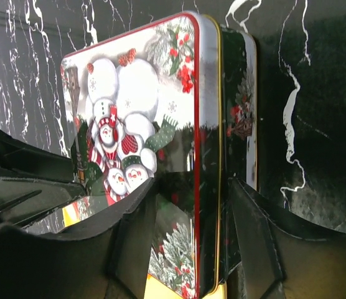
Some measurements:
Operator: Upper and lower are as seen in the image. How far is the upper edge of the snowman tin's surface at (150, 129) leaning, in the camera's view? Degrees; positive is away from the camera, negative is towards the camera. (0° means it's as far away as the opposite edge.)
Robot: -6
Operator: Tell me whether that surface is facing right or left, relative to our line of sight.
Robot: left
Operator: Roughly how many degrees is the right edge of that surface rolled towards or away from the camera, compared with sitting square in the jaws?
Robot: towards the camera by 39°
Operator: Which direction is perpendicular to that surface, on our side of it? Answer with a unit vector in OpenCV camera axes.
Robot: [-0.70, 0.13, -0.71]
